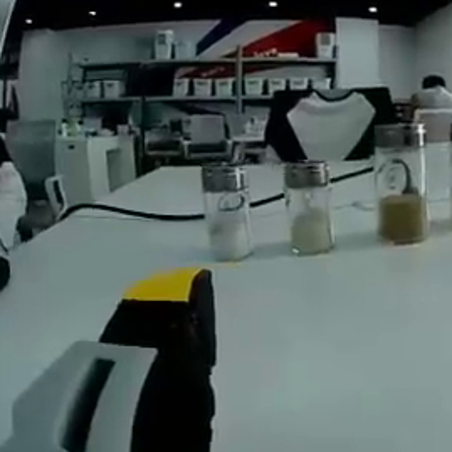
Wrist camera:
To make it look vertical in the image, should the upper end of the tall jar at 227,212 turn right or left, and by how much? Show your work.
Ends: upper 224,165; lower 233,259
Result: Turn it 6° right
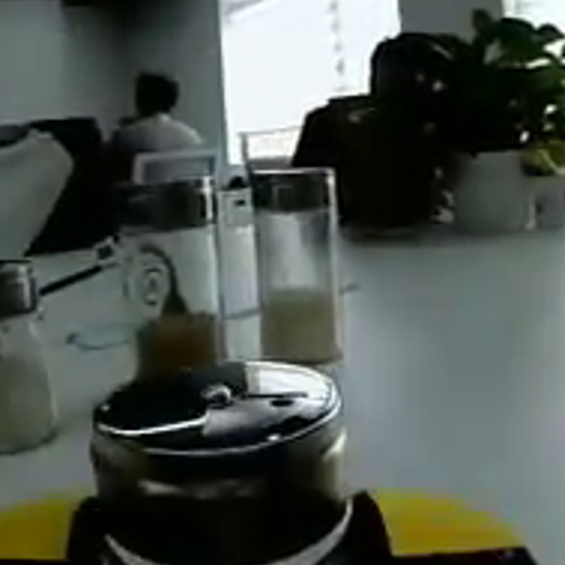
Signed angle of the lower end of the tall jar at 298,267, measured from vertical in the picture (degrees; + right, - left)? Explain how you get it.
Ends: lower 301,364; upper 294,169
Result: 2
